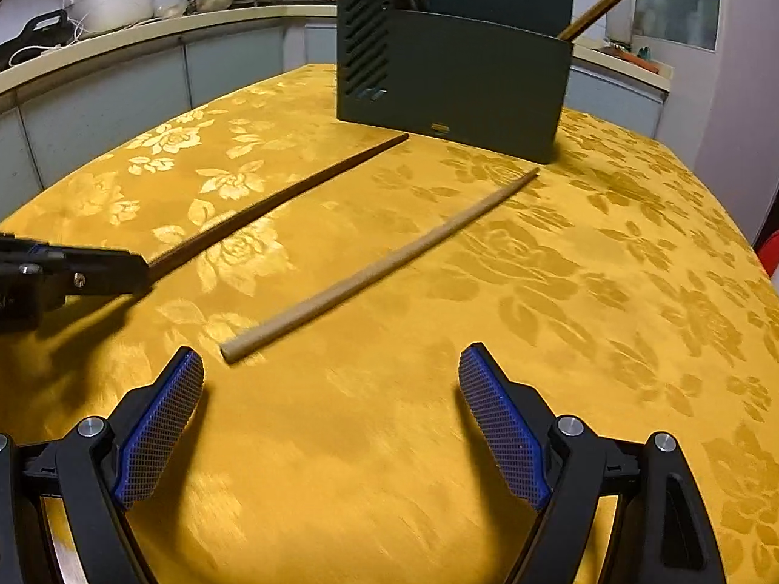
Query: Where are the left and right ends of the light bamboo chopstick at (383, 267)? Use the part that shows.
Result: (223, 357) and (539, 171)
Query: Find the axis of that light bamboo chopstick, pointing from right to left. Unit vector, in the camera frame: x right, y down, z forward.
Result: x=-0.69, y=0.44, z=-0.57
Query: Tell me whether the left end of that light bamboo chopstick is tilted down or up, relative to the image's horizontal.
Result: down
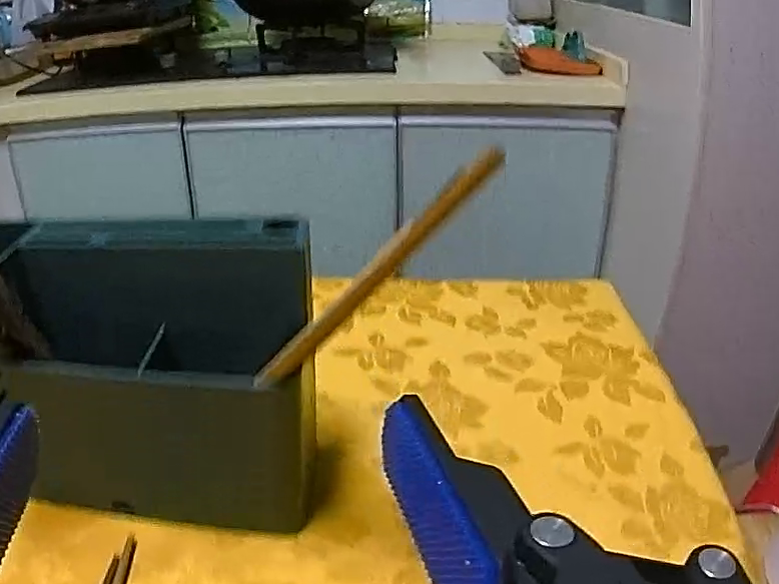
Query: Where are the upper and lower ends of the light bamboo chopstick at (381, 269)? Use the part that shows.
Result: (498, 146) and (258, 387)
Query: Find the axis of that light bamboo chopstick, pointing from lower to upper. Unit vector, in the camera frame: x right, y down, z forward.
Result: x=0.57, y=-0.52, z=-0.64
